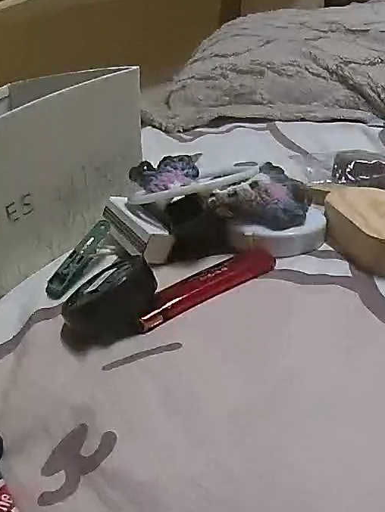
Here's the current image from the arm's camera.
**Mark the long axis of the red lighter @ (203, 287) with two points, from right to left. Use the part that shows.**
(273, 253) and (135, 324)

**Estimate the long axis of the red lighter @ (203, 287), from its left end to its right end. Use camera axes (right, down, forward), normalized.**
[0.82, -0.37, 0.43]

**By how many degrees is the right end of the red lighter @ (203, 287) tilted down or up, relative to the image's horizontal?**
Up by 27 degrees

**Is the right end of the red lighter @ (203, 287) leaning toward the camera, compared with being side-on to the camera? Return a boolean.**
False

